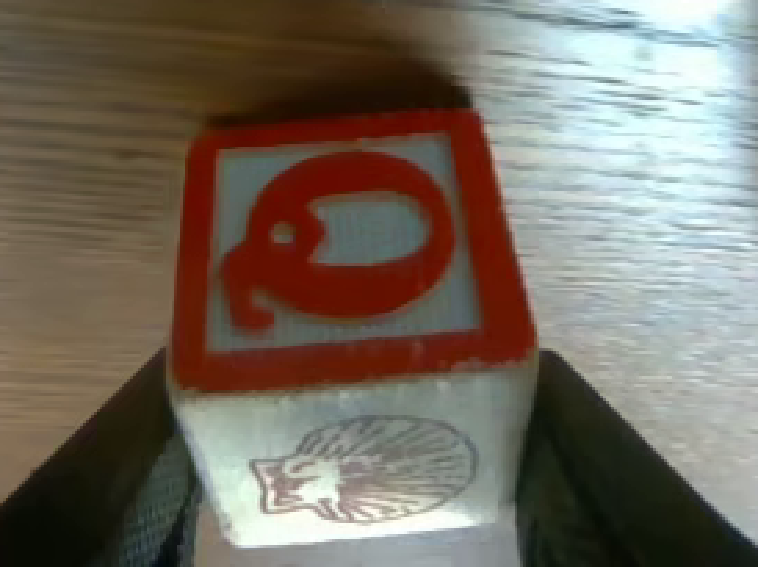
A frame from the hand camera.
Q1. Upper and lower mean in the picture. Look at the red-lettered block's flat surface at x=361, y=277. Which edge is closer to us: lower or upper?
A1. Lower

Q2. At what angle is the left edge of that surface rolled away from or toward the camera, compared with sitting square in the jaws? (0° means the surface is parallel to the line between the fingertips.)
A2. 4° away

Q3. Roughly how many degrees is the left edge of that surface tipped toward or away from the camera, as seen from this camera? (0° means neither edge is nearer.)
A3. 4° away

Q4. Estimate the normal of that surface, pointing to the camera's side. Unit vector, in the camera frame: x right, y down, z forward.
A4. (-0.05, -0.45, -0.89)

